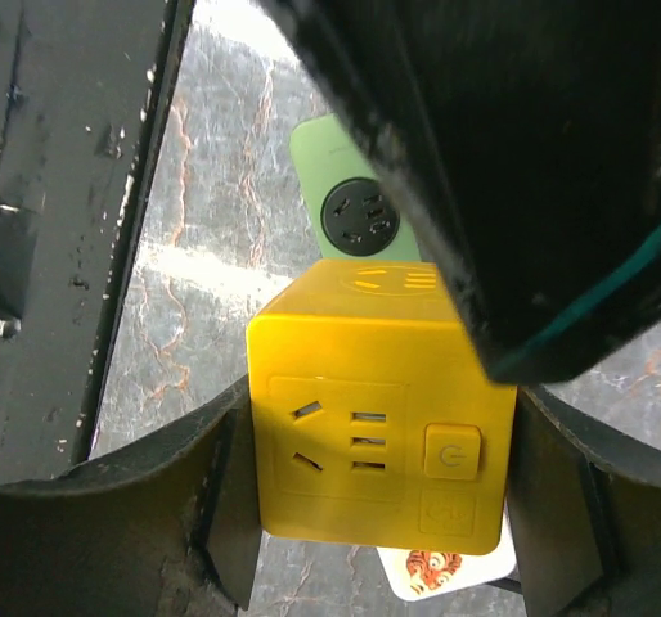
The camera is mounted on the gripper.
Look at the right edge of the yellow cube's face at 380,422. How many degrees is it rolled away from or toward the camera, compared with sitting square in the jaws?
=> 7° toward the camera
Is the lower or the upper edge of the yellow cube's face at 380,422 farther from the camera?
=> the lower edge
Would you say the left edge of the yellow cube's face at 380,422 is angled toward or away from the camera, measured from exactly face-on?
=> away from the camera
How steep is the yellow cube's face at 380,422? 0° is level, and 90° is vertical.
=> 11°
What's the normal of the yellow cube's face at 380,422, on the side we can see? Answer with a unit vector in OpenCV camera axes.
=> [-0.23, 0.28, -0.93]
